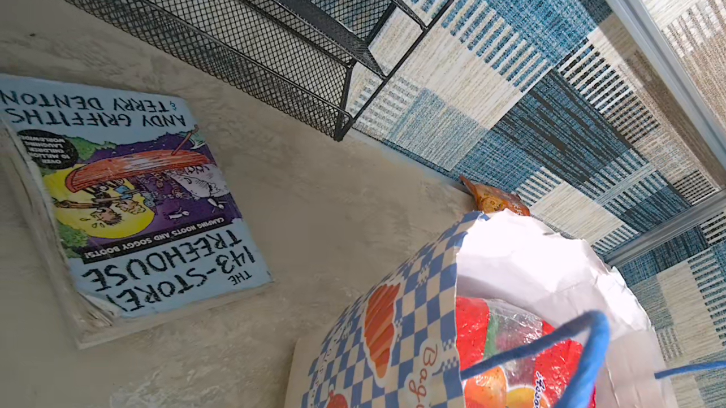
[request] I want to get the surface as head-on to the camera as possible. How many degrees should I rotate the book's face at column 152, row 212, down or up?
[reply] Turn it 33° down.
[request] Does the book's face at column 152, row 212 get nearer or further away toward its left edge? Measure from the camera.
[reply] Nearer.
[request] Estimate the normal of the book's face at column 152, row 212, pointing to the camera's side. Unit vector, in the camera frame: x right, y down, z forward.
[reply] [0.57, -0.53, -0.63]
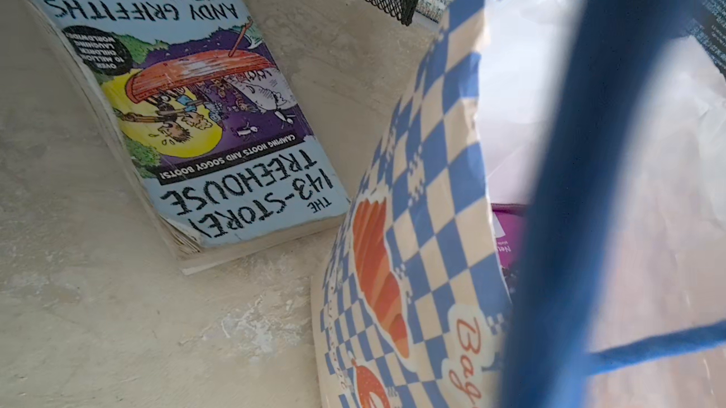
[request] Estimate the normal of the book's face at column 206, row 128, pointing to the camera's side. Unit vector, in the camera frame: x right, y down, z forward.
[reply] [0.34, -0.49, -0.80]
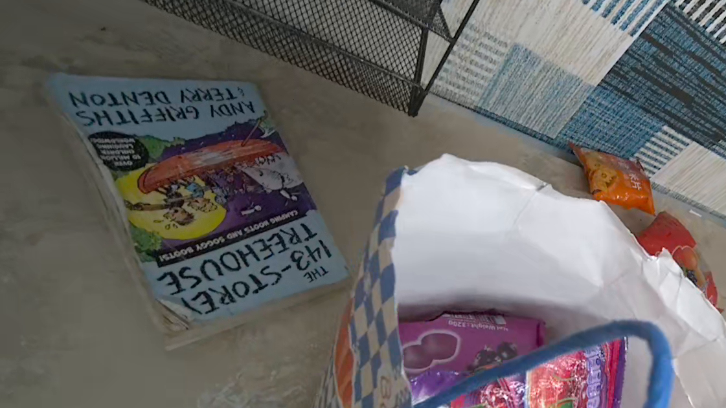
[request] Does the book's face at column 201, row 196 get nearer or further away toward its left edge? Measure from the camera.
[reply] Nearer.
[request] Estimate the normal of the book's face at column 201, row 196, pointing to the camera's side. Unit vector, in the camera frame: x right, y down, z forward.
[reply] [0.35, -0.52, -0.78]
